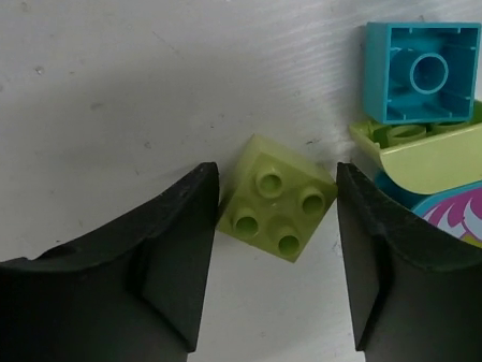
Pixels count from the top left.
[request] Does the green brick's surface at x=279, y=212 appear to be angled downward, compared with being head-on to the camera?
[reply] yes
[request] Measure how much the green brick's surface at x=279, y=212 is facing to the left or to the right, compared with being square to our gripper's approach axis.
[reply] 11 degrees right
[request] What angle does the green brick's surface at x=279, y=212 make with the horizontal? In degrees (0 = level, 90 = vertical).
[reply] 4 degrees
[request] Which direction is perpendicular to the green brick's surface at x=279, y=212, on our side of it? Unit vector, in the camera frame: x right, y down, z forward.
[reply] x=0.03, y=0.33, z=-0.95
